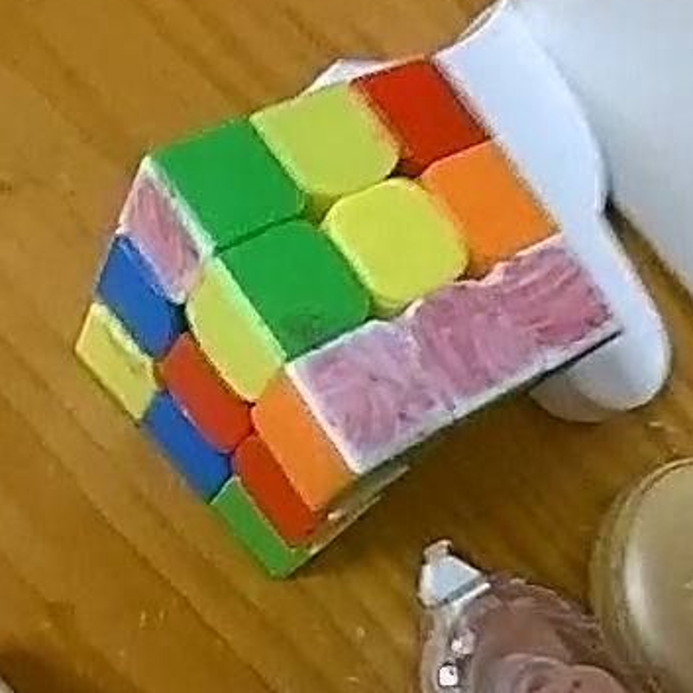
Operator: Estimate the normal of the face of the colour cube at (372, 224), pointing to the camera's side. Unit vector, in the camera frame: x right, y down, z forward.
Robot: (0.34, -0.41, -0.85)
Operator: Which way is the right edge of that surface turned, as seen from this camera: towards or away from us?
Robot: Away
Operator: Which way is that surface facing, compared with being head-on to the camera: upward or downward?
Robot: Up
